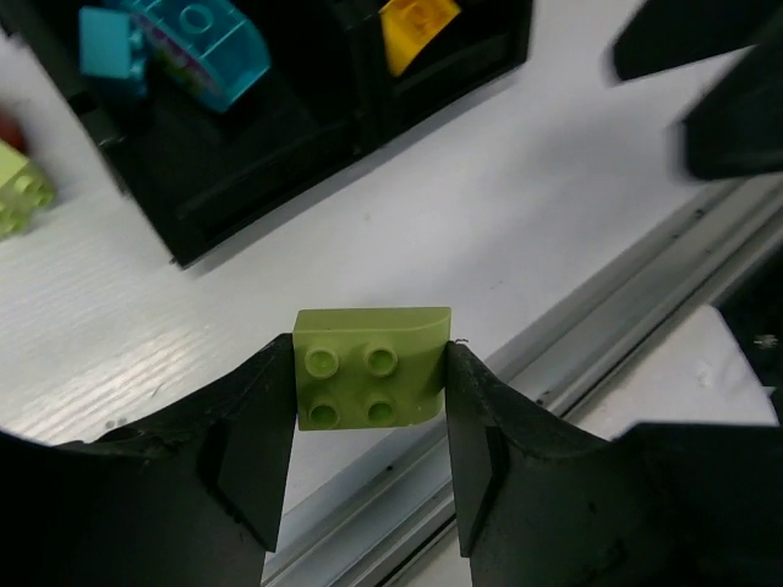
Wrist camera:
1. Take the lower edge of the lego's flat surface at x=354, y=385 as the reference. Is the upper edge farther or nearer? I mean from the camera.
Nearer
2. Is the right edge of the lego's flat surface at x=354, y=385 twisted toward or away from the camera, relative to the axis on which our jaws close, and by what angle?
10 degrees away from the camera
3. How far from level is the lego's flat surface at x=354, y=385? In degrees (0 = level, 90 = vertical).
26 degrees
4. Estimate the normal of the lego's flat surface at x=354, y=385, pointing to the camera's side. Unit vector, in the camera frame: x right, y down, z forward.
x=0.17, y=0.30, z=-0.94
